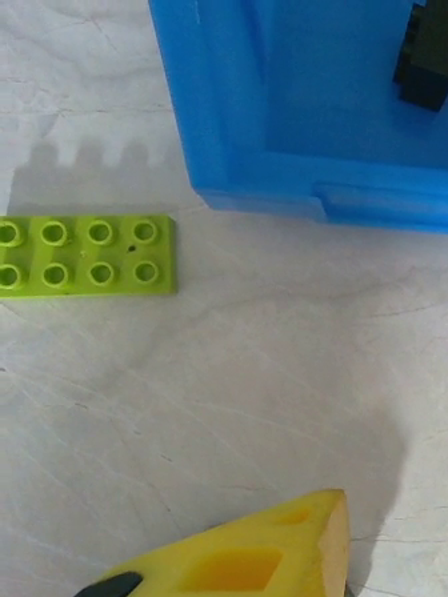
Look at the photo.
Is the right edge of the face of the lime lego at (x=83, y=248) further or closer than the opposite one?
closer
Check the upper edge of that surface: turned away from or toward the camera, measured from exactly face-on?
away
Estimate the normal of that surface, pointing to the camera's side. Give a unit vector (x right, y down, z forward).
[-0.15, -0.10, -0.98]
